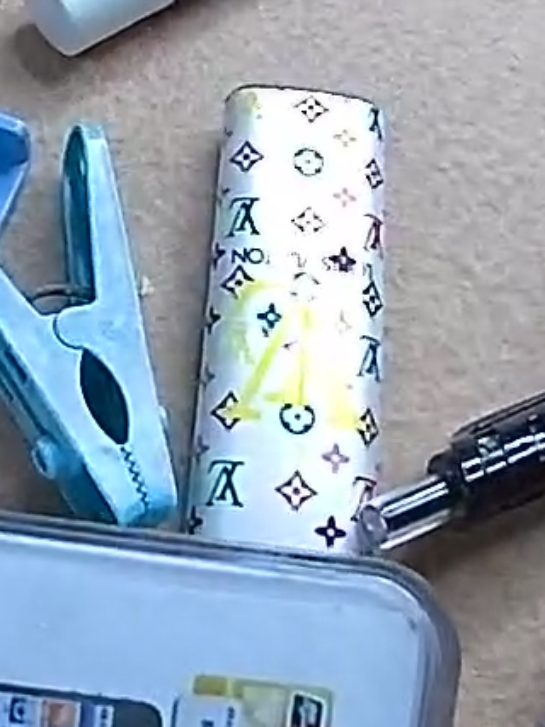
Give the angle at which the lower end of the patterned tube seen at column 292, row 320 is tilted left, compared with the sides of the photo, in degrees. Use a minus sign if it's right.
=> 0
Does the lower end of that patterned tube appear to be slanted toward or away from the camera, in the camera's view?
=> toward
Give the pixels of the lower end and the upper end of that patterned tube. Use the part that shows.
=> column 289, row 553 and column 288, row 87
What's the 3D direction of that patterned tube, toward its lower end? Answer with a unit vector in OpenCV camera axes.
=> [-0.01, 0.94, -0.33]
